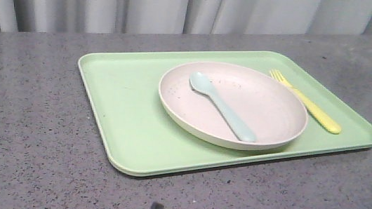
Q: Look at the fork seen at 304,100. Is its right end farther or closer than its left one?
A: closer
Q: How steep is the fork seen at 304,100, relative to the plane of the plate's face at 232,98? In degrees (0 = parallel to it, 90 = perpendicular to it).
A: 2°
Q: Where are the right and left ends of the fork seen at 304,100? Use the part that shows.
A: 338,133 and 272,68
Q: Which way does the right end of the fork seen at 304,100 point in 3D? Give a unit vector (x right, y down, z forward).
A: x=0.28, y=0.53, z=-0.80
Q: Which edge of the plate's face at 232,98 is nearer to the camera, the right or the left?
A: the left edge
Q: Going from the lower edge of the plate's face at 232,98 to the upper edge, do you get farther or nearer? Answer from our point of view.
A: farther
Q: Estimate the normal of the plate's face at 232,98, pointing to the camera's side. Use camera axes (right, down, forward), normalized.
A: x=0.18, y=-0.83, z=-0.53
